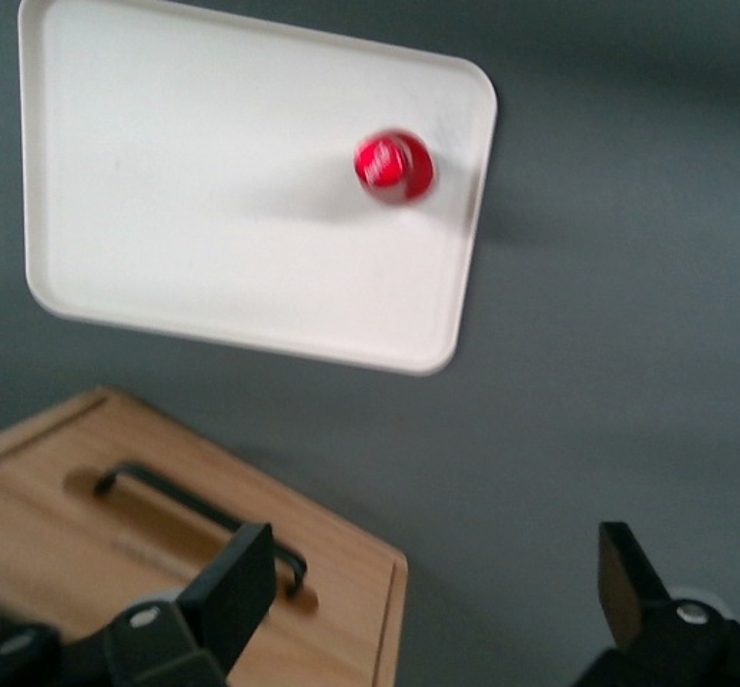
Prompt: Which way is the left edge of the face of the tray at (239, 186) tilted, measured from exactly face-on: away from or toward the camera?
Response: Away from the camera.

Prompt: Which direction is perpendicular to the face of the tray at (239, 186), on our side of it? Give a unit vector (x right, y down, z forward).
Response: [-0.14, 0.25, -0.96]

